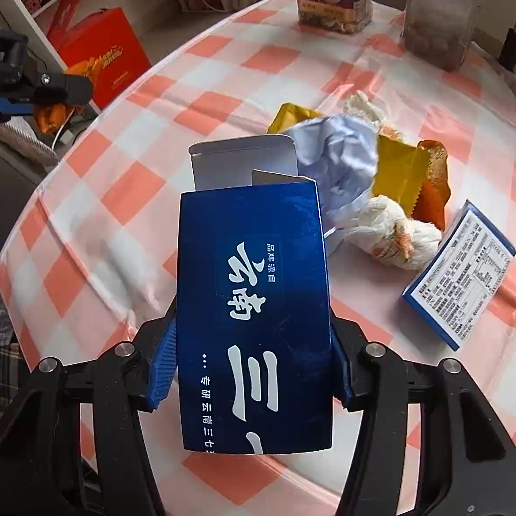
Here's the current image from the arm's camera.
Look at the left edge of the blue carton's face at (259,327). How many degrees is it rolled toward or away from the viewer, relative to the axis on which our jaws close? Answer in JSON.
{"direction": "away", "degrees": 7}

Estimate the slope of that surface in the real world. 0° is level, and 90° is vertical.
5 deg

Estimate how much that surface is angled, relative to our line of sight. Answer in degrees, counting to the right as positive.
-5

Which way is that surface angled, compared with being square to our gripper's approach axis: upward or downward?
up

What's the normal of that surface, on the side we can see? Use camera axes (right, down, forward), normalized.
(-0.09, -0.25, -0.96)

